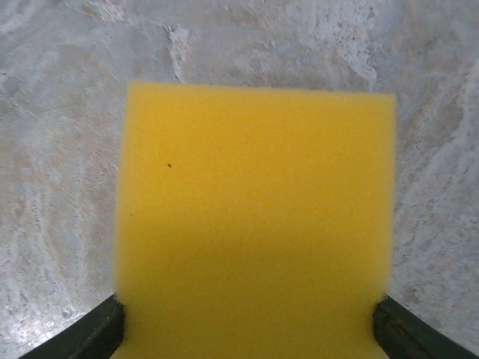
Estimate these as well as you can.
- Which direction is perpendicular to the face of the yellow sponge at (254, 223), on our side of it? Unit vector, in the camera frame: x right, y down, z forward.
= (-0.02, -0.03, -1.00)
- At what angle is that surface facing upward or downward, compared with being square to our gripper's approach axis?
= 28° up.
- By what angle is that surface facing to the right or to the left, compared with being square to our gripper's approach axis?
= 0°.
